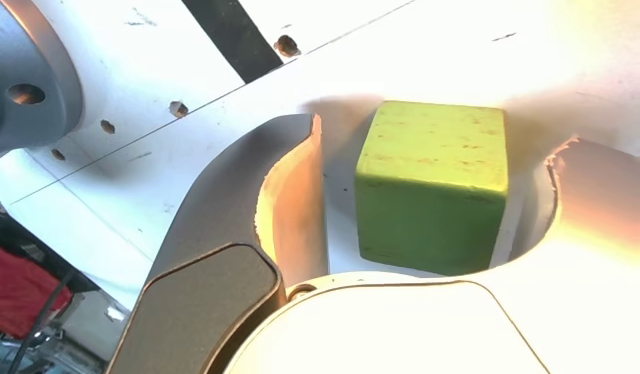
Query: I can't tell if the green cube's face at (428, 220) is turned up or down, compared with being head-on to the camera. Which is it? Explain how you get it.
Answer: Normal (right, down, forward): x=-0.31, y=0.66, z=-0.68
Result: down
